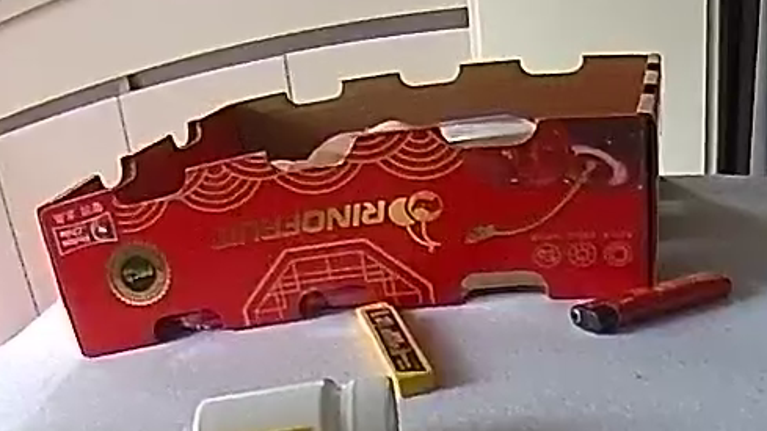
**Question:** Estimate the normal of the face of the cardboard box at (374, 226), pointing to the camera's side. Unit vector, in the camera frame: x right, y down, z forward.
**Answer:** [-0.23, 0.30, -0.92]

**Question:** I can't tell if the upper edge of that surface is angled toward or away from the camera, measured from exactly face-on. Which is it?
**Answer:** Toward the camera

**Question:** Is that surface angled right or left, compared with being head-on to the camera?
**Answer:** Left

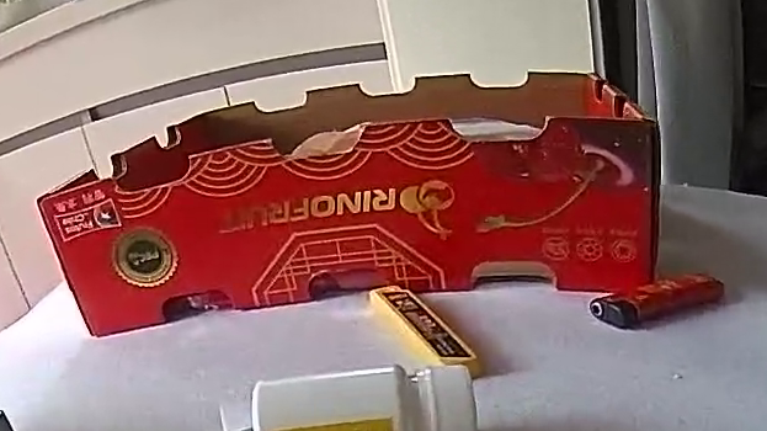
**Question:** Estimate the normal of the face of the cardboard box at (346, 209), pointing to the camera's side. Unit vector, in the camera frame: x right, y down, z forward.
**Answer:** [-0.13, 0.30, -0.95]

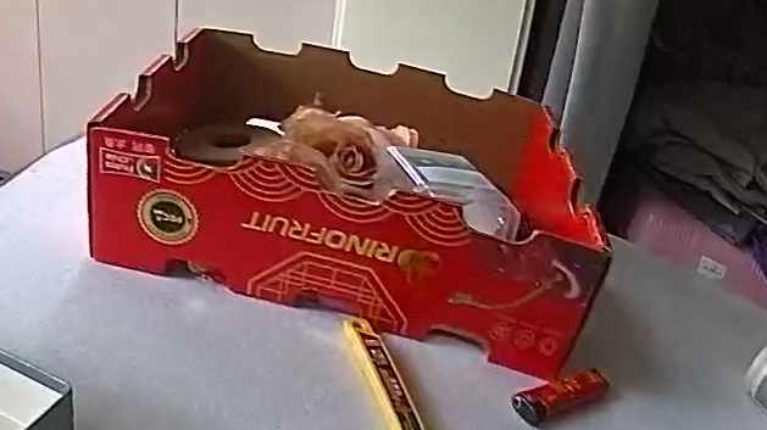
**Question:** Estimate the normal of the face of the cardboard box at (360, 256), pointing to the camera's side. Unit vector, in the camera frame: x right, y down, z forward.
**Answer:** [-0.06, 0.45, -0.89]

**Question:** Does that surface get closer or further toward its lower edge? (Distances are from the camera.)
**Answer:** Further

